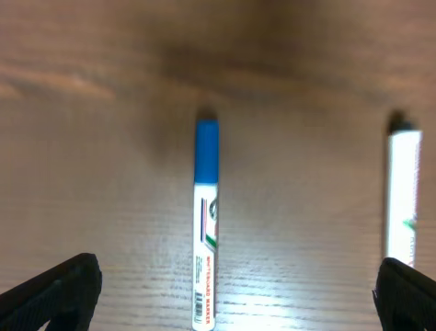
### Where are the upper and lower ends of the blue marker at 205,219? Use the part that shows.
207,119 and 202,330

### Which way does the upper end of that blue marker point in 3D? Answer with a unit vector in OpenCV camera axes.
x=0.03, y=-1.00, z=-0.06

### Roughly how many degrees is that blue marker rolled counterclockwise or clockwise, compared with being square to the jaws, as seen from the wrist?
CW by 1°

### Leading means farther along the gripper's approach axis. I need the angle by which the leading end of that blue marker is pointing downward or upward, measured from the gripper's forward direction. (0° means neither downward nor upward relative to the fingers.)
up by 67°

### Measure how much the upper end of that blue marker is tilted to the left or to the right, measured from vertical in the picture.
right by 1°

